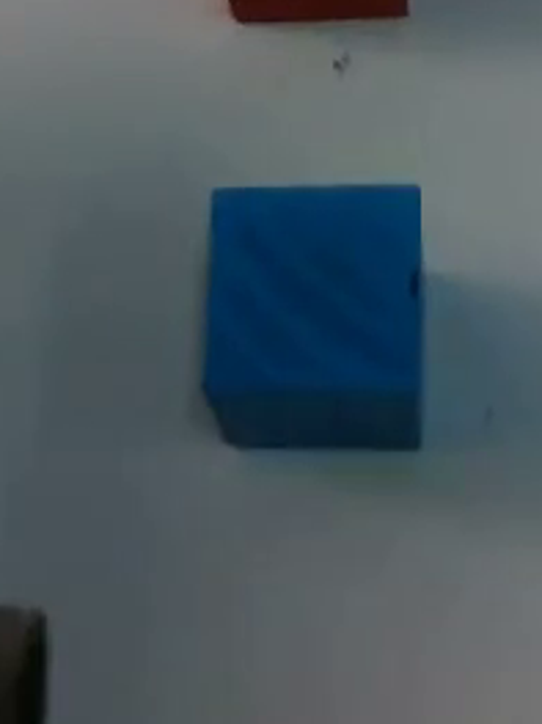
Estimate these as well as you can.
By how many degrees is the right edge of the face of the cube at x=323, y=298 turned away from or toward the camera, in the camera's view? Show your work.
Normal (right, down, forward): (-0.07, -0.37, -0.93)
Result: toward by 3°

